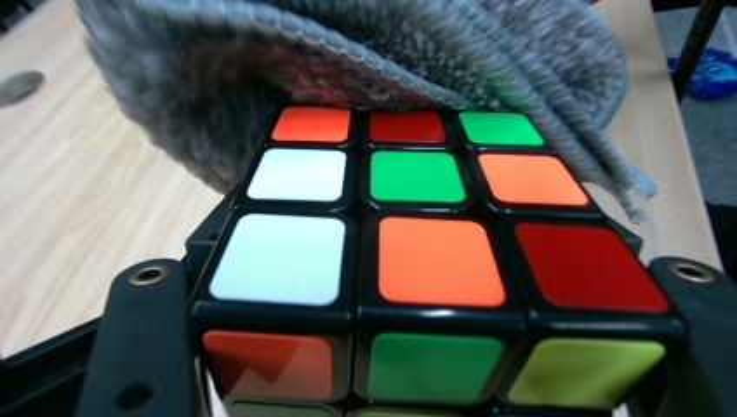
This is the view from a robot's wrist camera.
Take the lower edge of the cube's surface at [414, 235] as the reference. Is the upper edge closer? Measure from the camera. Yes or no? no
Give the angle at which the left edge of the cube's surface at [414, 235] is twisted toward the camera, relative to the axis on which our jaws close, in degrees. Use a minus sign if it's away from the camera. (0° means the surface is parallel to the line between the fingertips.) 1
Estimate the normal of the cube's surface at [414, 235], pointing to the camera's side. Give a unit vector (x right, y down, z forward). (0.01, -0.72, -0.69)
